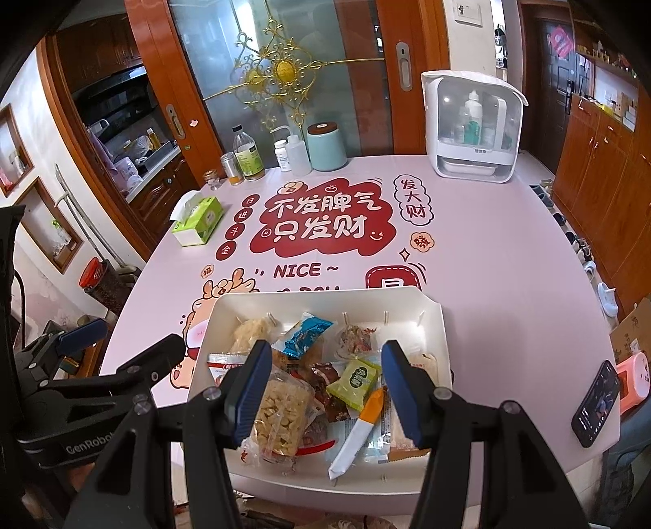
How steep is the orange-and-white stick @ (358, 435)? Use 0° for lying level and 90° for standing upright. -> 8 deg.
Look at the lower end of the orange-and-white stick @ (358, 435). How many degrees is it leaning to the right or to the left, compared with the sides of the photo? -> 30 deg left.
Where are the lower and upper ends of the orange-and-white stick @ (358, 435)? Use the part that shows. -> (330, 480) and (384, 387)
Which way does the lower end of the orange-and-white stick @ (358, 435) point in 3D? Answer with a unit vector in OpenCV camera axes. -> [-0.47, 0.79, -0.39]
